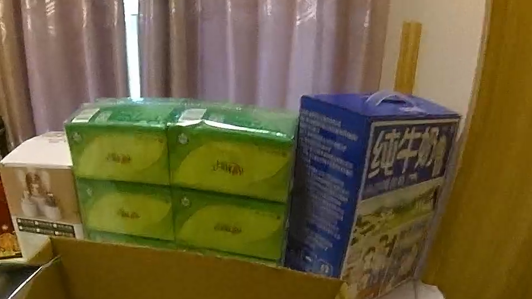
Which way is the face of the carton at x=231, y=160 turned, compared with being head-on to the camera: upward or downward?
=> downward
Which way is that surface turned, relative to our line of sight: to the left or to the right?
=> to the left
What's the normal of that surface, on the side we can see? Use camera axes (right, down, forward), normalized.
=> [-0.15, 0.36, -0.92]
